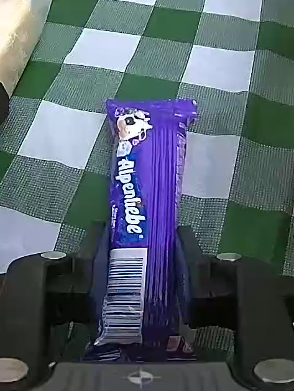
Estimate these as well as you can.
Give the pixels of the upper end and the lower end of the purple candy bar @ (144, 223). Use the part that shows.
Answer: (152, 97) and (135, 348)
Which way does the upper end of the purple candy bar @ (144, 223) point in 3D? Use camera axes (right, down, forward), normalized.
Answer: [0.06, -0.85, 0.52]
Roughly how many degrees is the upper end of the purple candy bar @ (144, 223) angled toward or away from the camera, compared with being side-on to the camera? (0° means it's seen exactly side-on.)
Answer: 30 deg away
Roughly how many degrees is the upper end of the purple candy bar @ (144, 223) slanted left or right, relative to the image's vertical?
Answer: 4 deg right
